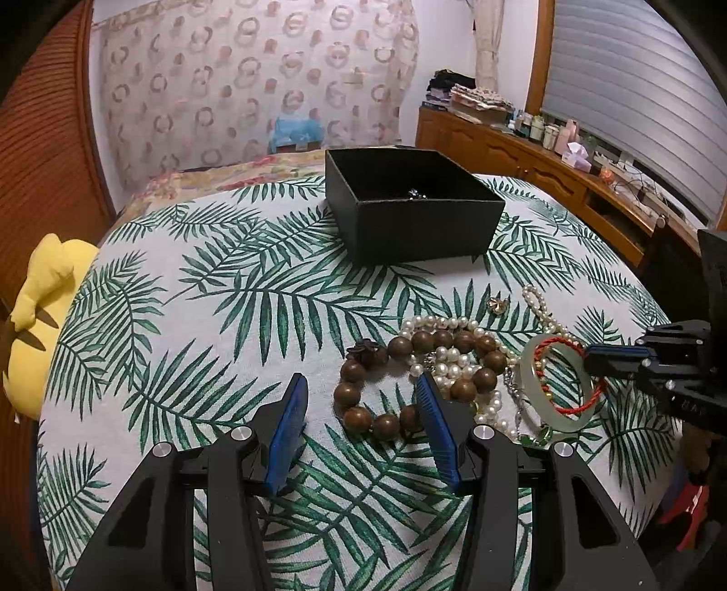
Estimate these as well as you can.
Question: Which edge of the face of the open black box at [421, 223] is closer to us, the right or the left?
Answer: left

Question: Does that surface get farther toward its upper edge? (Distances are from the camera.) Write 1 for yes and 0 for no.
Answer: 0

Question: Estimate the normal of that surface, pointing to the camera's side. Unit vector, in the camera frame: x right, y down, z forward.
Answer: [0.27, 0.72, -0.64]

